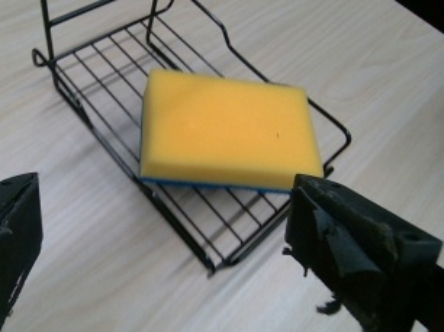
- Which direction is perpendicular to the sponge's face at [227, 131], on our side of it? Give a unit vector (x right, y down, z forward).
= (0.33, -0.43, -0.84)
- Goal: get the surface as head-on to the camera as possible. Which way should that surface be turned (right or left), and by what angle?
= turn it left by 23 deg
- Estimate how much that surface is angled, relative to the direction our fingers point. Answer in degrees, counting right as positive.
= 8
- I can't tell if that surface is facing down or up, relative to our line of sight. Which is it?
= up
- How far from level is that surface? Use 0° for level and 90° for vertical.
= 1 deg
